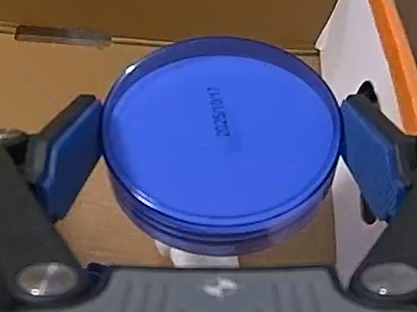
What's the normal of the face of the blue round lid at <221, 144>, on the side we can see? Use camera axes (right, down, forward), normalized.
x=0.03, y=-0.58, z=-0.82

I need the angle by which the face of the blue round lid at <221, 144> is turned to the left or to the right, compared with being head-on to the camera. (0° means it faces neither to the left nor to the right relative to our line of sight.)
3° right

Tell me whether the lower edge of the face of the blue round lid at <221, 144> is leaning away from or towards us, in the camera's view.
towards

